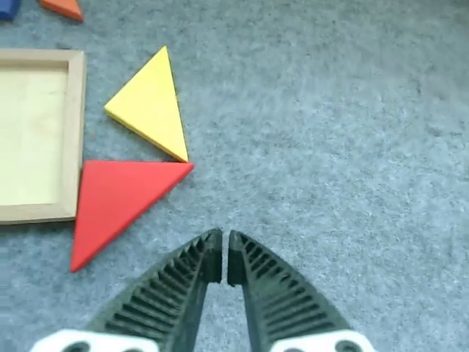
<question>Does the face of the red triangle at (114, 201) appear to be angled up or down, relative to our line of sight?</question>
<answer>Up.</answer>
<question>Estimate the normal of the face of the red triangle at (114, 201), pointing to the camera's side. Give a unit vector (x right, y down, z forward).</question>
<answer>[0.13, -0.32, -0.94]</answer>
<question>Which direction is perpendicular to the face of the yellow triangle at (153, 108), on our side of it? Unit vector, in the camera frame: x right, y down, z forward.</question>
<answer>[0.14, -0.35, -0.93]</answer>
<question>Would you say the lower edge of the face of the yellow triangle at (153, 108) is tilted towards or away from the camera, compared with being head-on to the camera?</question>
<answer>Towards the camera.</answer>
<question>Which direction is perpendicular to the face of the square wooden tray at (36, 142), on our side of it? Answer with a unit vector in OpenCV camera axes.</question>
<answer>[0.14, -0.35, -0.93]</answer>
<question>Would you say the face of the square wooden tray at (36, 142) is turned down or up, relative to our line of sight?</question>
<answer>Up.</answer>
